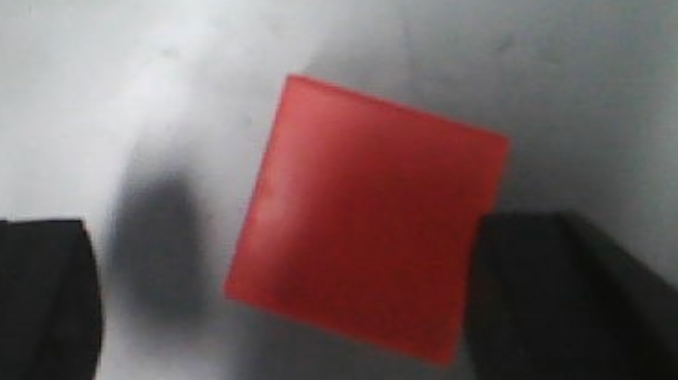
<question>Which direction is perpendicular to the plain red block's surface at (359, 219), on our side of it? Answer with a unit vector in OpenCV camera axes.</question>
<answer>[0.00, 0.05, -1.00]</answer>
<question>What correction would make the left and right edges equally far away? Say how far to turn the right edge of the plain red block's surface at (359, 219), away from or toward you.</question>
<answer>Turn it toward me by 1 degree.</answer>
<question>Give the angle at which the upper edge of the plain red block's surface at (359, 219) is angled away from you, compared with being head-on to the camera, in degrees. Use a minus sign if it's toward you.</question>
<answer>-5</answer>
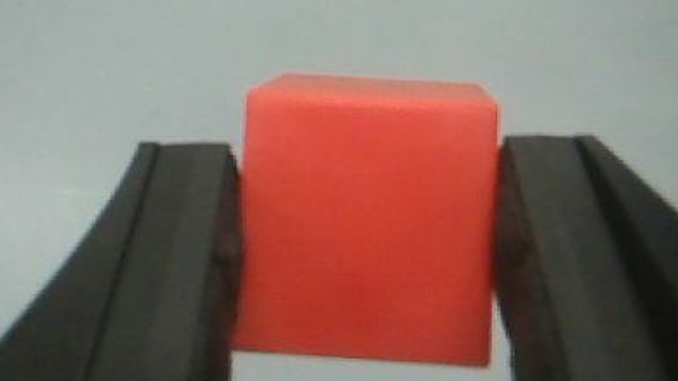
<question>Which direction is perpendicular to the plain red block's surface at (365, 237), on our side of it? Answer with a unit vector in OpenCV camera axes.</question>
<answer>[-0.05, 0.29, -0.96]</answer>
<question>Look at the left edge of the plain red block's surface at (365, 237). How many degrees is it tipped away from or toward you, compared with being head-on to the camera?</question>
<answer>Away by 1 degree.</answer>
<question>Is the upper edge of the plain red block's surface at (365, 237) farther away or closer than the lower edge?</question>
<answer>Closer.</answer>
